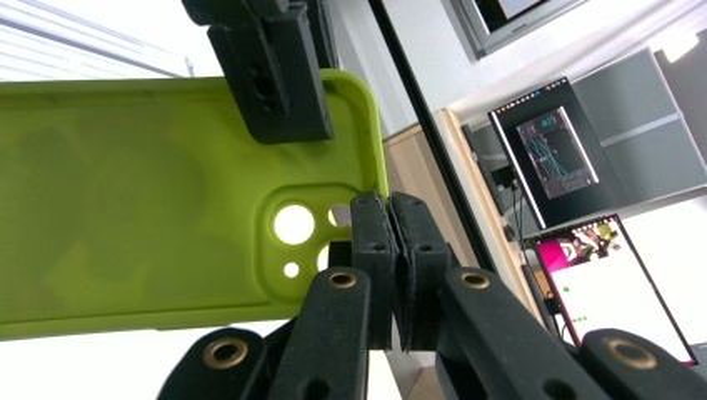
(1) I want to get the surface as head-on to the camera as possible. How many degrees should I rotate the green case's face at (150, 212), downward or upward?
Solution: turn it 6 degrees downward
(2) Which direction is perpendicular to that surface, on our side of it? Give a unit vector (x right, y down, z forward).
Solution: [0.08, -0.13, -0.99]
